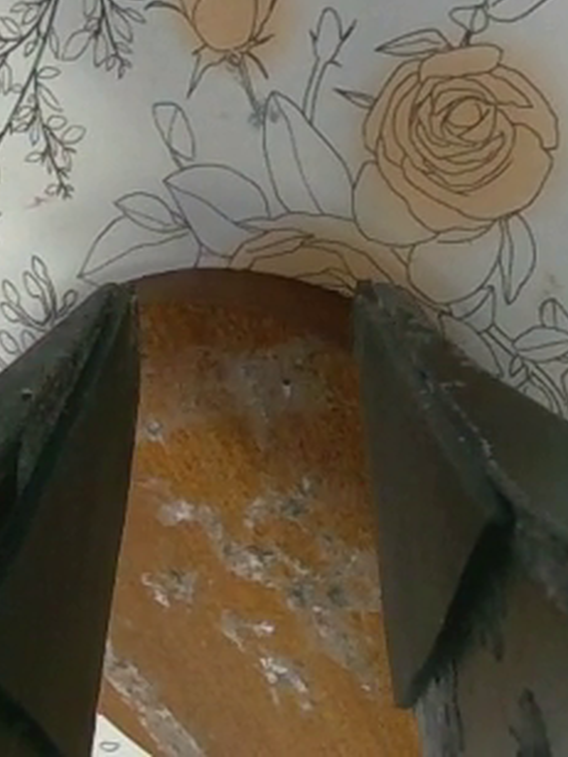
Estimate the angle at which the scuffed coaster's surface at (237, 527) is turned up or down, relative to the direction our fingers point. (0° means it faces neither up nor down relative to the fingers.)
28° up
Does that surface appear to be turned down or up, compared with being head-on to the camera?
down
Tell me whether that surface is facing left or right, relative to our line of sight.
left
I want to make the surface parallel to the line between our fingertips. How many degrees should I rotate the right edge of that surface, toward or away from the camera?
turn it 24° away from the camera
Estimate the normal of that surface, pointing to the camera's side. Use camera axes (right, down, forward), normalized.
(-0.38, 0.50, -0.78)
